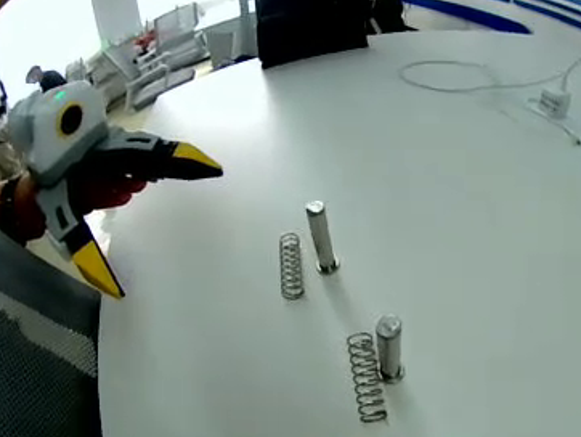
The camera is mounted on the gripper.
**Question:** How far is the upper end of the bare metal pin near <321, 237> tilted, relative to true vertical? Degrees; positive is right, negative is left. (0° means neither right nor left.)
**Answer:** 0

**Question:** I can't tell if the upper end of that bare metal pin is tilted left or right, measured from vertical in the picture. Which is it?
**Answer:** left

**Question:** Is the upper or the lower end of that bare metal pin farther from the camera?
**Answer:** lower

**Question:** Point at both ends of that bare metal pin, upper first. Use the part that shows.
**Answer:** <314, 201> and <330, 273>

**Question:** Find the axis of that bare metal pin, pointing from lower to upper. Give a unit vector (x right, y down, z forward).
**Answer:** (-0.22, -0.71, -0.67)

